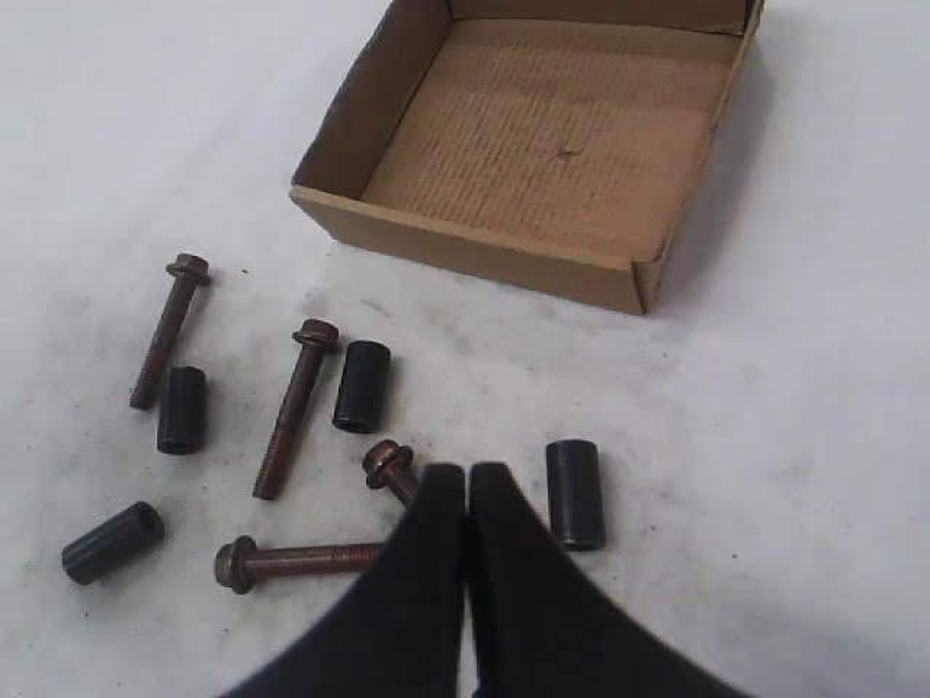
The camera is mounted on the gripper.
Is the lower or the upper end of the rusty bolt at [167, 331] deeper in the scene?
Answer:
The upper end
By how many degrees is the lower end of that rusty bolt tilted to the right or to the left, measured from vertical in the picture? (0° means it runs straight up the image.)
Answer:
21° to the left
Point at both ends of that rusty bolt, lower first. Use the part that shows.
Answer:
[138, 408] and [196, 256]
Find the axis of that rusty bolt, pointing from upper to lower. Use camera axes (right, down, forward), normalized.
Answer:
x=-0.22, y=0.94, z=-0.27
